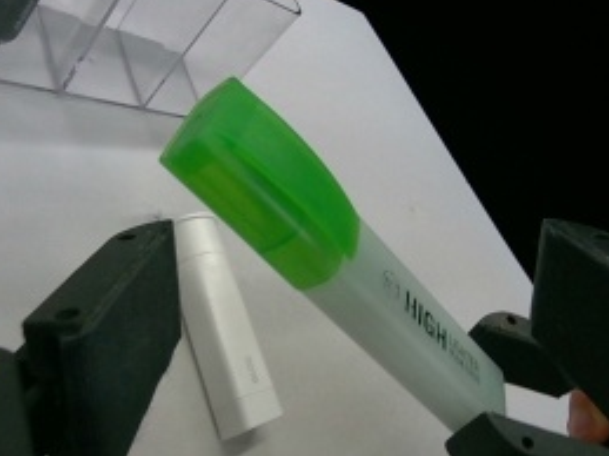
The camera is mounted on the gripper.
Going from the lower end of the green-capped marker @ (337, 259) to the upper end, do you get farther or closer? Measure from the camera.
closer
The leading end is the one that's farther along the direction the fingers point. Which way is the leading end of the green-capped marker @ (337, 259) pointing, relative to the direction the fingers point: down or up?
down
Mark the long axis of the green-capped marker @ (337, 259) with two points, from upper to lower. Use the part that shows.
(190, 109) and (494, 420)
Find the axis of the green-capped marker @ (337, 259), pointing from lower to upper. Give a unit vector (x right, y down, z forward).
(-0.58, -0.59, -0.56)
